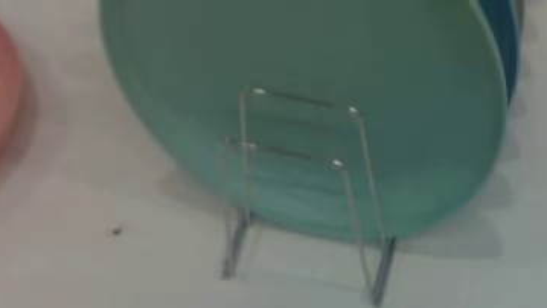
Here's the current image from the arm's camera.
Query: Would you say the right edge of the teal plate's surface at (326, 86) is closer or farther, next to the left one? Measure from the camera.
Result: closer
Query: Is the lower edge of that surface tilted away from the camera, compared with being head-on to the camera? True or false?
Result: true
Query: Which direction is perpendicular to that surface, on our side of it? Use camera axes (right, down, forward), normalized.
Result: (-0.30, 0.60, -0.75)
